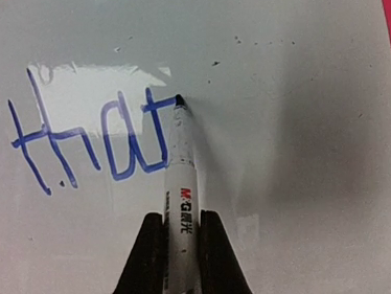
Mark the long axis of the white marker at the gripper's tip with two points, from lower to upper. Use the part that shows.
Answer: <182, 293> and <179, 94>
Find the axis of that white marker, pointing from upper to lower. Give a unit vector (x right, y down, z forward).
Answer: [0.05, 0.62, -0.78]
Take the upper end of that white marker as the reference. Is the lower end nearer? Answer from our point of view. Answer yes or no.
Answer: Yes.
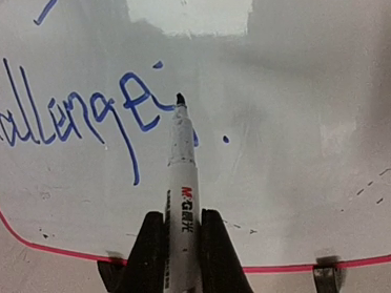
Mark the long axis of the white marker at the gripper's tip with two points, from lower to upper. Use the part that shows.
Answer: <183, 292> and <182, 93>
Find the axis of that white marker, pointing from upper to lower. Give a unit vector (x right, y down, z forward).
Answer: [0.03, 0.72, -0.69]
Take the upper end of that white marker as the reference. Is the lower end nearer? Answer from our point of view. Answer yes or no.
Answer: Yes.
